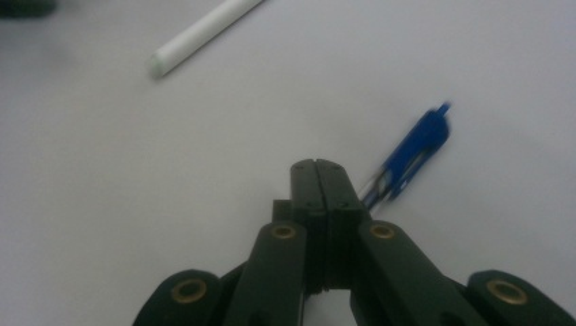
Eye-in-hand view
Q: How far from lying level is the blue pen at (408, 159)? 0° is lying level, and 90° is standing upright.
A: 1°
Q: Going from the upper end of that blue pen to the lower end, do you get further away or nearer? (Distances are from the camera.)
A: nearer
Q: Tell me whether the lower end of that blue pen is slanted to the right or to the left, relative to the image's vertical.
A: left
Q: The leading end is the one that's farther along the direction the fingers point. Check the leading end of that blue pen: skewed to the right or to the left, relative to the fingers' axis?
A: right
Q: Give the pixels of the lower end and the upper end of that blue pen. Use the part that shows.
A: (368, 208) and (452, 104)
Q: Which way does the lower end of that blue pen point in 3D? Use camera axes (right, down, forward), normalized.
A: (-0.67, 0.70, -0.26)
